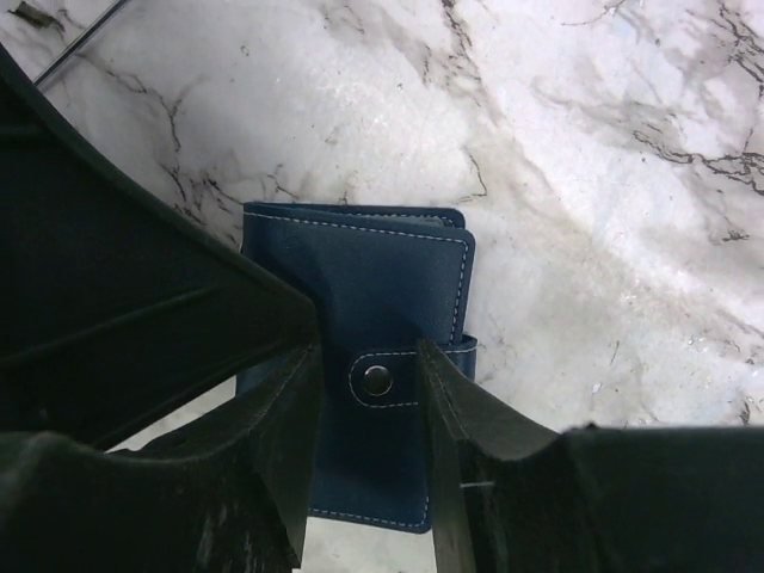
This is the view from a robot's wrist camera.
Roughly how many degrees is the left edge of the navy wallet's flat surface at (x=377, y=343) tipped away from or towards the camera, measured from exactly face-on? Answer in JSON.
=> {"direction": "away", "degrees": 3}
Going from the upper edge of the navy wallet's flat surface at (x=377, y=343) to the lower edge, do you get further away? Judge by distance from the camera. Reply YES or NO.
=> YES
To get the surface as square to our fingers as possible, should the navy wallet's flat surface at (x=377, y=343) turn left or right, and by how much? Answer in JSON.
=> {"turn": "right", "degrees": 2}
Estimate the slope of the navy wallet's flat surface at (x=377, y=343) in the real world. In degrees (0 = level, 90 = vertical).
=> 5 deg.
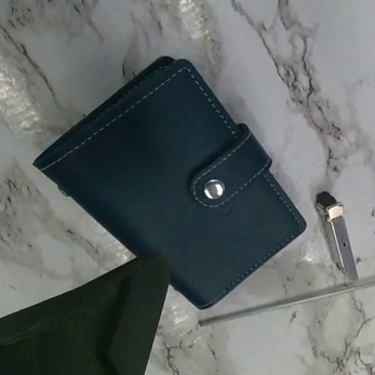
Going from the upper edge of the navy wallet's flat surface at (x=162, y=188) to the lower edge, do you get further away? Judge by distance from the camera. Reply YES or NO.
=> YES
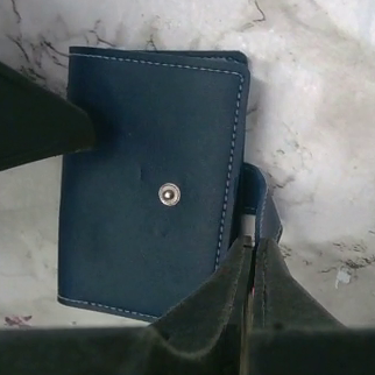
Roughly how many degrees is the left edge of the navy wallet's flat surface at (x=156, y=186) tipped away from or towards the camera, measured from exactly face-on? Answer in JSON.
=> {"direction": "away", "degrees": 24}
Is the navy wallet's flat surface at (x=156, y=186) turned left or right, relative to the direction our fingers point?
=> Left.
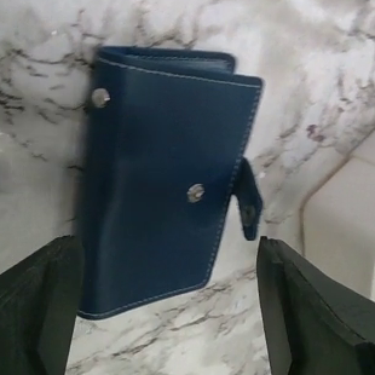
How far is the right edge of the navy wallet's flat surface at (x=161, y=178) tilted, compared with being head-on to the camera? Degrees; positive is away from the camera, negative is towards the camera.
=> 41
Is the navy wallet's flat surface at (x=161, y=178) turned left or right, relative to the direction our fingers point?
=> Right.
